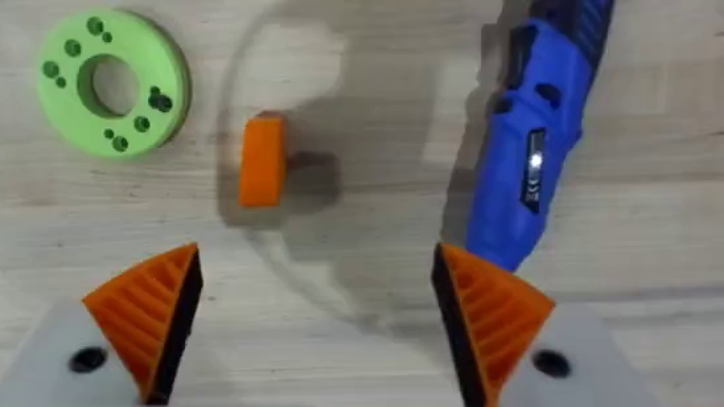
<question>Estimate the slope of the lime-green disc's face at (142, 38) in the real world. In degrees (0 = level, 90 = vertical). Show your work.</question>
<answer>Normal (right, down, forward): (0.10, 0.22, -0.97)
Up: (0.10, 0.24, -0.97)
Result: 1 degree</answer>
